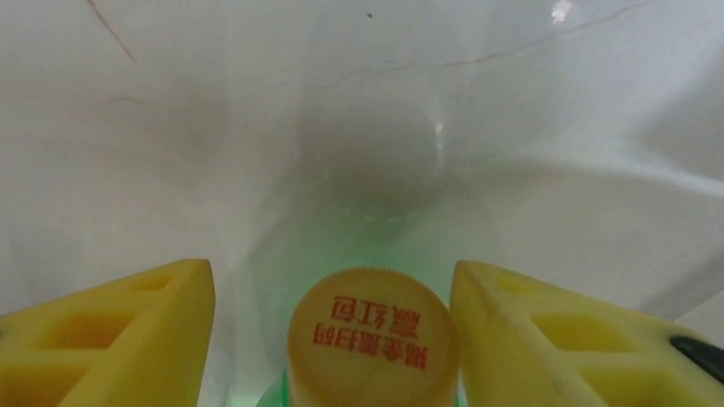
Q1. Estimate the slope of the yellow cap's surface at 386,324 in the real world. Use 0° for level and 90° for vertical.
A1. 74°

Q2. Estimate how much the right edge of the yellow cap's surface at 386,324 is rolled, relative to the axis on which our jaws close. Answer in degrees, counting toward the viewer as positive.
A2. 3

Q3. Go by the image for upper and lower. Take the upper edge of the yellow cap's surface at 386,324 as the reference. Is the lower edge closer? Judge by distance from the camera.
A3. yes

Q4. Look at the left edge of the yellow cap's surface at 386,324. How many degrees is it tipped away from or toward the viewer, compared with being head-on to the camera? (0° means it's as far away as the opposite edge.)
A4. toward by 2°

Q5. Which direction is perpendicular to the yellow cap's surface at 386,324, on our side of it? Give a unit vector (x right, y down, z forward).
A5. [-0.01, -0.52, -0.86]

